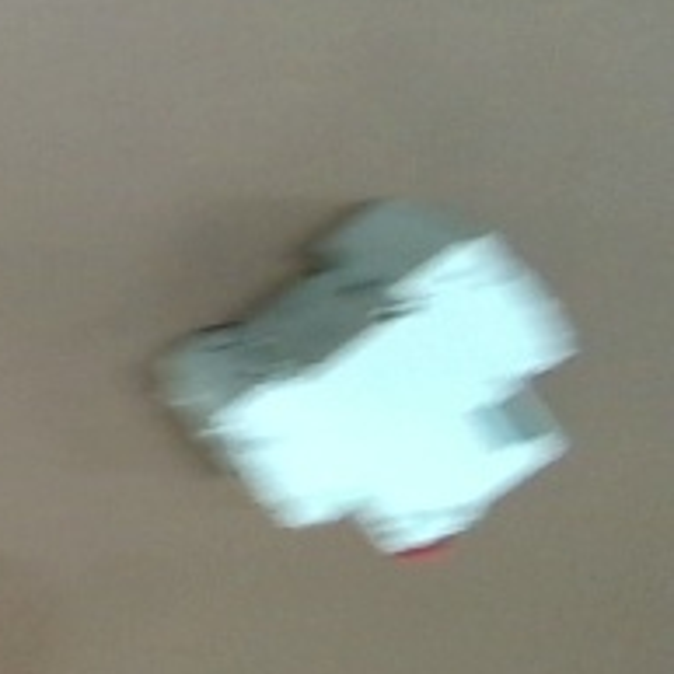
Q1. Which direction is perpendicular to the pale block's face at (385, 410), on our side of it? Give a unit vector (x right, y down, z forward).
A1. (0.50, 0.36, -0.79)

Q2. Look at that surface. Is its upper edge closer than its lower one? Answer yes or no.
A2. Yes

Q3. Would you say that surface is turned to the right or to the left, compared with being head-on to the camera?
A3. To the right

